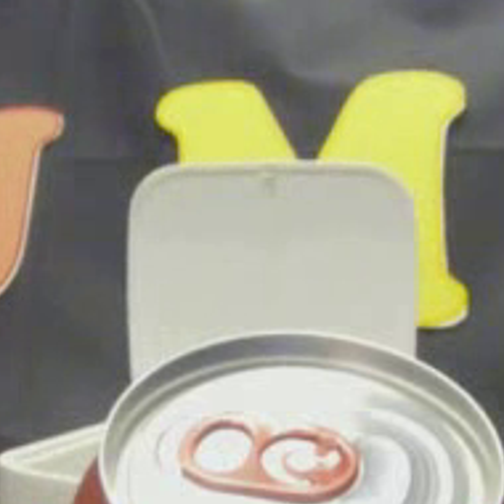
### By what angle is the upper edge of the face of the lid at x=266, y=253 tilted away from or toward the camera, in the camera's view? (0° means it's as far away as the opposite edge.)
Toward by 1 deg.

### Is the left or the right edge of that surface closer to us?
Right.

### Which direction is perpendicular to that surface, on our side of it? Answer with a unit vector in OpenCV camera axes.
[-0.28, 0.02, -0.96]

